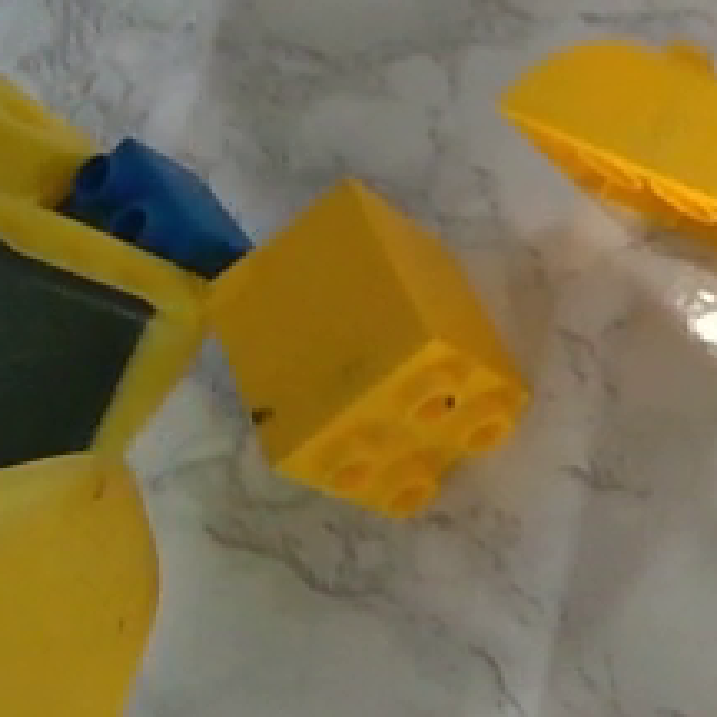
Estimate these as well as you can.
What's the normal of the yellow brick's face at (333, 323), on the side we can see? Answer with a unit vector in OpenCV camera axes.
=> x=-0.55, y=-0.32, z=-0.77
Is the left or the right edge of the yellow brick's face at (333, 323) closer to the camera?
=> Right.
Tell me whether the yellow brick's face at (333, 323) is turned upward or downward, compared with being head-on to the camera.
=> Up.
